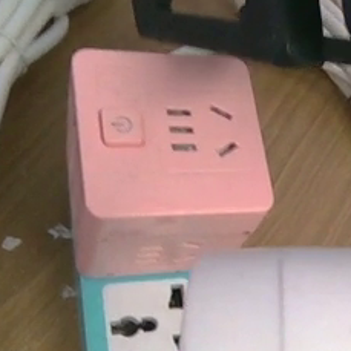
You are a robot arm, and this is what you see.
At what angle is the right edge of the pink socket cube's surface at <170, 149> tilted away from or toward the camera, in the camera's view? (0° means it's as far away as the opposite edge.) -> 12 degrees away.
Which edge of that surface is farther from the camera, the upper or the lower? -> Upper.
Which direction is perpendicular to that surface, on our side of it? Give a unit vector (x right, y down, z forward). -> x=0.18, y=-0.44, z=-0.88
